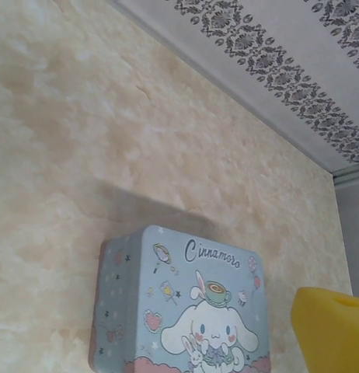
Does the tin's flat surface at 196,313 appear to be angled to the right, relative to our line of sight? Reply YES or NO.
YES
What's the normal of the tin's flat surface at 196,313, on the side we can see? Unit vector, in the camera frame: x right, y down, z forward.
x=0.69, y=-0.28, z=-0.67
